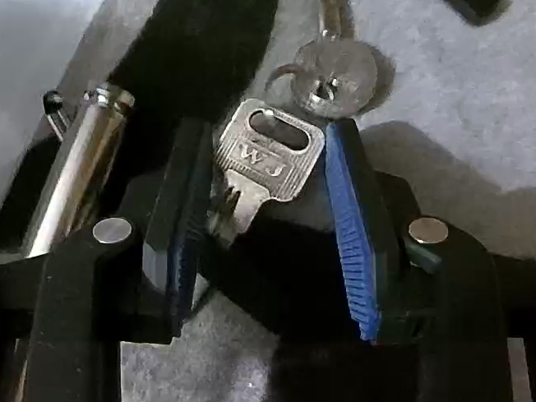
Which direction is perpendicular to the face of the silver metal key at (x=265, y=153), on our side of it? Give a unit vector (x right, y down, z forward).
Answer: (-0.01, -0.22, -0.98)
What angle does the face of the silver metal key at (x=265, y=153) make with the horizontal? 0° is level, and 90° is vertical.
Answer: 1°
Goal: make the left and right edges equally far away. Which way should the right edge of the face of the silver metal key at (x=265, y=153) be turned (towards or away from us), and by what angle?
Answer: turn it away from us by 1°
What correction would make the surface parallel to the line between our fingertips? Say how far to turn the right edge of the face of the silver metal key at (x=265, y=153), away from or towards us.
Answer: turn it away from us by 1°
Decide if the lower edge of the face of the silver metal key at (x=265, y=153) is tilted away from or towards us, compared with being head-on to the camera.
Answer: towards
